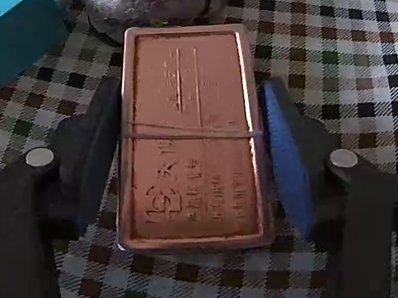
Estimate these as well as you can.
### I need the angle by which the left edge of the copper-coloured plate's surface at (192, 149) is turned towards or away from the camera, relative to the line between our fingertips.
Away by 1 deg.

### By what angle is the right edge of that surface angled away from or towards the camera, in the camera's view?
0 deg.

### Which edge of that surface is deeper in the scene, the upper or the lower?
Upper.

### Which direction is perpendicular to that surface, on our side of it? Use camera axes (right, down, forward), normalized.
[0.01, -0.28, -0.96]

